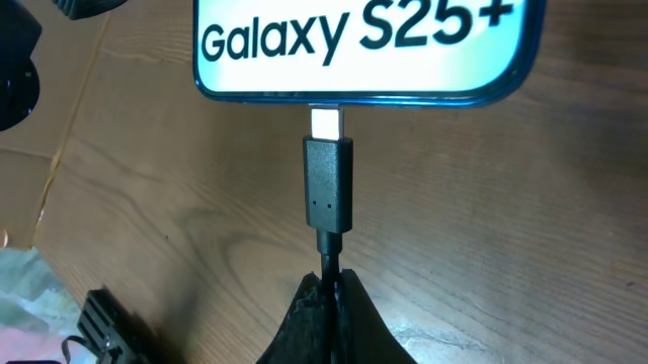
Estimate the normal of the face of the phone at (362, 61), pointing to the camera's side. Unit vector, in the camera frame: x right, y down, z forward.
(-0.46, 0.11, -0.88)
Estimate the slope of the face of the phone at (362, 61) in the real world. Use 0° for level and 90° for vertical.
18 degrees
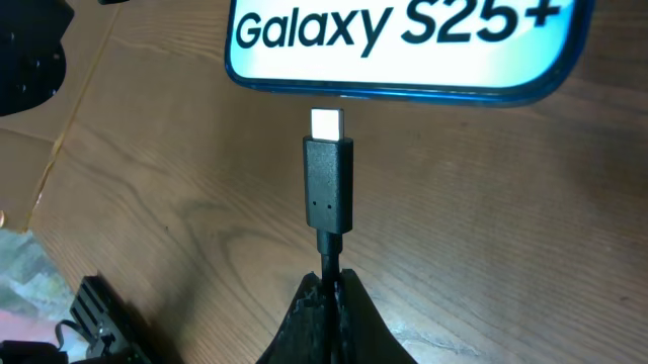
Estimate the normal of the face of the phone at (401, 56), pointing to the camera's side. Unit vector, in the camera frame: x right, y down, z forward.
(-0.53, 0.04, -0.85)
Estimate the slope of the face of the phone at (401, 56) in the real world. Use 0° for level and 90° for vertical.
16 degrees
